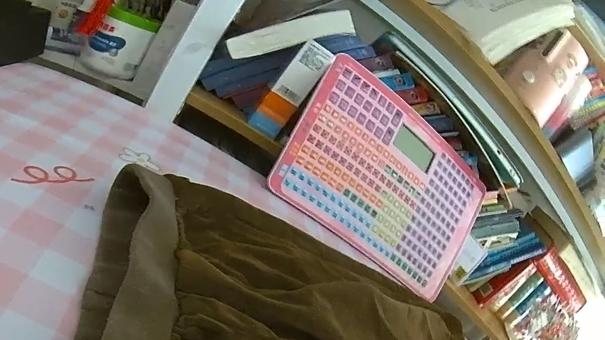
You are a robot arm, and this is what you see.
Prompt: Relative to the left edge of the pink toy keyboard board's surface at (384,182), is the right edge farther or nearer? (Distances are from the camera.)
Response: Farther

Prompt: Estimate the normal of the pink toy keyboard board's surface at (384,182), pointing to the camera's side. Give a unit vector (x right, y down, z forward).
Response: x=0.40, y=-0.02, z=-0.92

